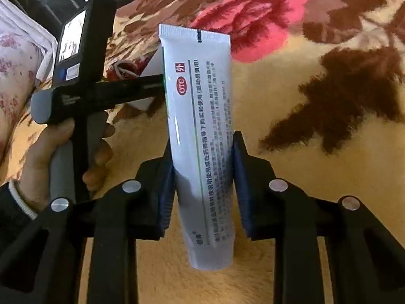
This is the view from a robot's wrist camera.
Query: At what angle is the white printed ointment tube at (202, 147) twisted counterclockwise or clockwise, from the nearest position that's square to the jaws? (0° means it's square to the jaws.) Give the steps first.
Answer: Ends: upper (194, 21); lower (211, 270)
Axis, lower to upper (right, down, forward): (-0.06, -0.97, -0.24)
Fingers: (0.01, -0.52, 0.85)
Result: CCW by 4 degrees
